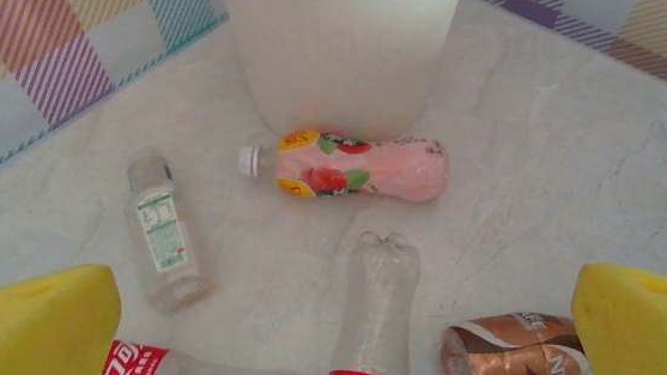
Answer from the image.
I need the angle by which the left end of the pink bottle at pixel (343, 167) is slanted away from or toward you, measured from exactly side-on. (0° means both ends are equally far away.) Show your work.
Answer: Ends: left (239, 161); right (448, 172)
Axis, right to left (right, down, forward): x=-1.00, y=-0.06, z=0.00
Result: 1° toward
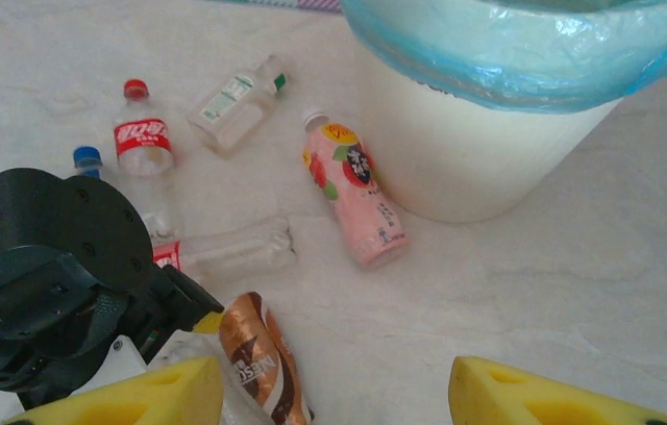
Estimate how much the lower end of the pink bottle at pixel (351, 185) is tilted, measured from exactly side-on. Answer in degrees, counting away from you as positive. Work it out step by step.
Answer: Ends: lower (388, 261); upper (313, 107)
Axis, upper to lower (right, down, forward): x=0.38, y=0.84, z=-0.38
Result: -26
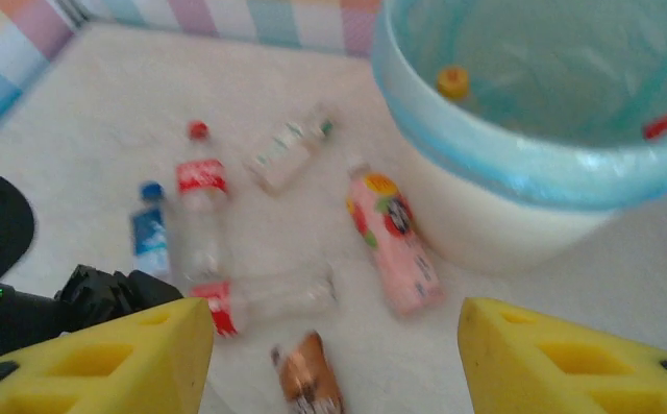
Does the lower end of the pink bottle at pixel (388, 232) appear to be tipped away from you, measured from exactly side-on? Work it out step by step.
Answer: Ends: lower (422, 308); upper (357, 162)
Axis, upper to lower (right, down, forward): x=0.33, y=0.85, z=-0.41
Result: no
